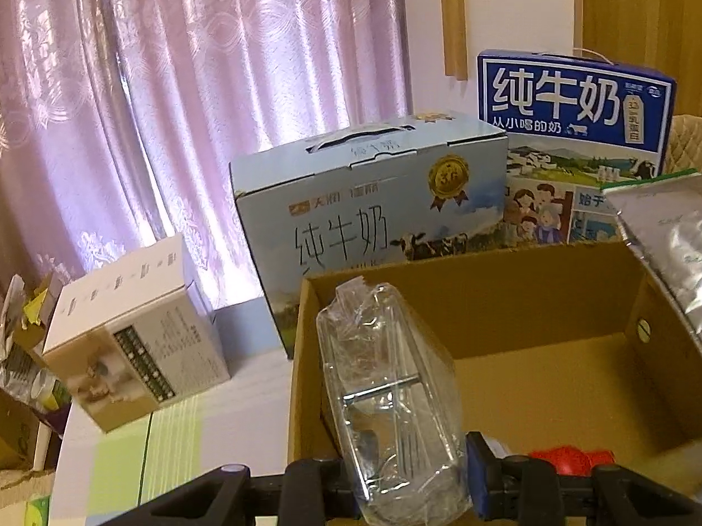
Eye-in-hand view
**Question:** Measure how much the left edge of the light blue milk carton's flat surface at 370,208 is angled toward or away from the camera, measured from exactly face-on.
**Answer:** 21 degrees toward

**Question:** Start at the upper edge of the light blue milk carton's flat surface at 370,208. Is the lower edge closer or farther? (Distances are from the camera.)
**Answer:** farther

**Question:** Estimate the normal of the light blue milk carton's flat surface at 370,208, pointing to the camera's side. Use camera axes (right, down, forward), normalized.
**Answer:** [0.31, 0.48, -0.82]

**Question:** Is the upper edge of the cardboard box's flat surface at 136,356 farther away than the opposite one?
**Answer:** no

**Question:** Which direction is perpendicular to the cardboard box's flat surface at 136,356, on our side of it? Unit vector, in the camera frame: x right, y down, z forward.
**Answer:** [0.37, 0.47, -0.80]

